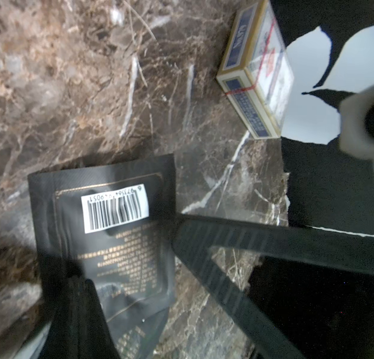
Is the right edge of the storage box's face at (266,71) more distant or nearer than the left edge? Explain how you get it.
Normal (right, down, forward): x=0.84, y=0.12, z=-0.53
Result: more distant

